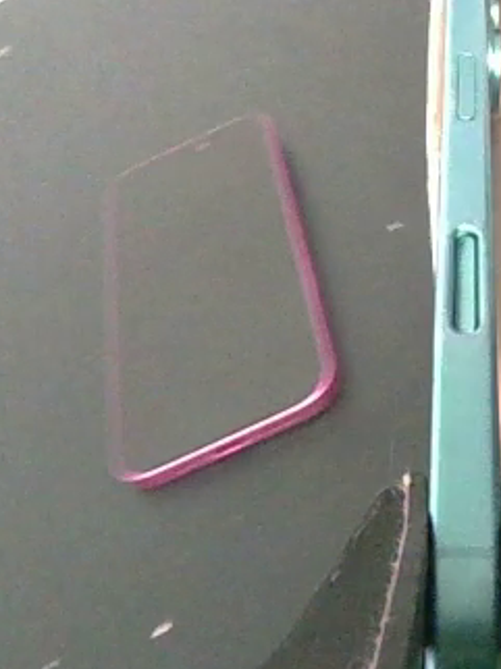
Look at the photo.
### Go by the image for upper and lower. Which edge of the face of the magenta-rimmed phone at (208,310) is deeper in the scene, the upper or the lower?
Upper

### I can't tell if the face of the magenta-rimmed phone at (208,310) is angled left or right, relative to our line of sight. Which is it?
Left

